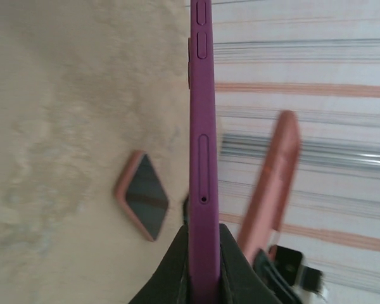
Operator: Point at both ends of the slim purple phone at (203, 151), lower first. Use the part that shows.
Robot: (205, 303) and (201, 0)
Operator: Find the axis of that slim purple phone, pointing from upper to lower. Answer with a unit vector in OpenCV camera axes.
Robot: x=0.00, y=0.95, z=-0.32
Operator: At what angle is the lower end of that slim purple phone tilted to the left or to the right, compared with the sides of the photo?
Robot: 1 degree to the right
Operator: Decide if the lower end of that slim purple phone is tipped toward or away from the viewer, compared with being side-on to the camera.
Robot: toward the viewer
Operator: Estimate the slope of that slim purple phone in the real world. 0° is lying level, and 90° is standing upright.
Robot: 12 degrees
